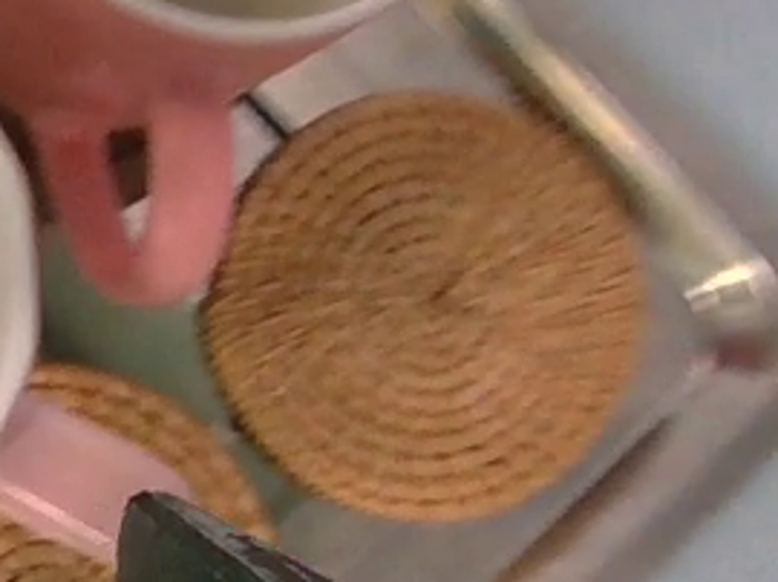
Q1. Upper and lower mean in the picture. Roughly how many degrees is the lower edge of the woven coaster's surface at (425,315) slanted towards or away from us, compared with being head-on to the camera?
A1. towards by 6°

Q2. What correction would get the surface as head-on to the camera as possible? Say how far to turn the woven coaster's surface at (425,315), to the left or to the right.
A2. turn it left by 29°

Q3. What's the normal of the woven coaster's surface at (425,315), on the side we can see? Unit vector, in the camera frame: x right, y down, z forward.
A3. (0.46, -0.11, -0.88)

